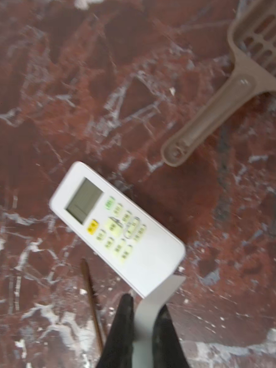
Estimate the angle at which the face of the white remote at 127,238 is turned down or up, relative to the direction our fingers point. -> 34° up
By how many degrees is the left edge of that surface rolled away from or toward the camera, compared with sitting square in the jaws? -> 17° away
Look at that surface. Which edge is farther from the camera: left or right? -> Left
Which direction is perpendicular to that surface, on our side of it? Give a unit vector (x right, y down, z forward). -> x=-0.30, y=-0.13, z=-0.95
